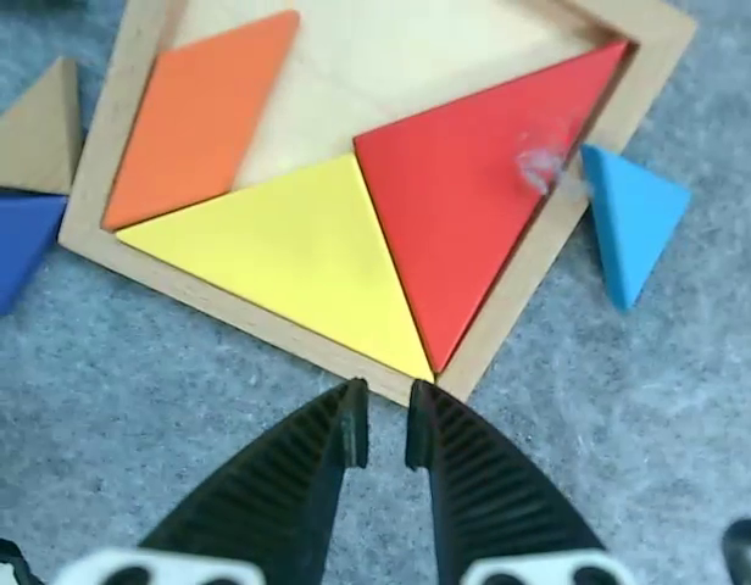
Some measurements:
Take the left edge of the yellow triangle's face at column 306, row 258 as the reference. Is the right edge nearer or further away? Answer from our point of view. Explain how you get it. Normal (right, down, forward): (-0.07, 0.32, -0.94)
Result: Nearer.
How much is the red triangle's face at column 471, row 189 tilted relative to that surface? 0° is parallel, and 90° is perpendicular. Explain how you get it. Normal (right, down, forward): (-0.08, 0.32, -0.94)
Other normal: (-0.07, 0.32, -0.94)
Result: 0°.
